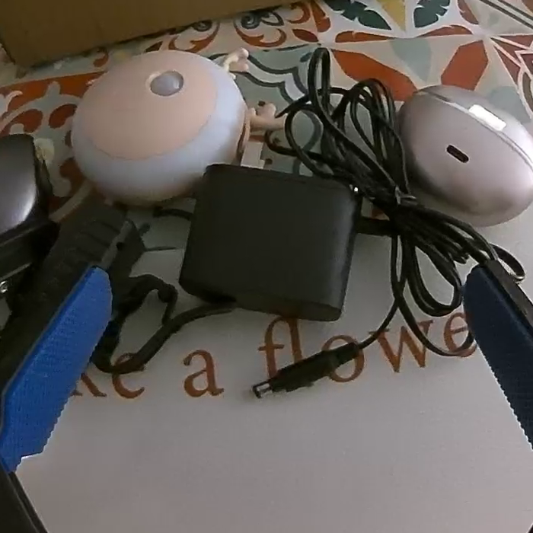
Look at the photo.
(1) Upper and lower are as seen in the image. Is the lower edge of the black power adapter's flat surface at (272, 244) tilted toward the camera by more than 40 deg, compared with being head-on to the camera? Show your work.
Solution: Normal (right, down, forward): x=-0.08, y=-0.25, z=-0.97
Result: No.
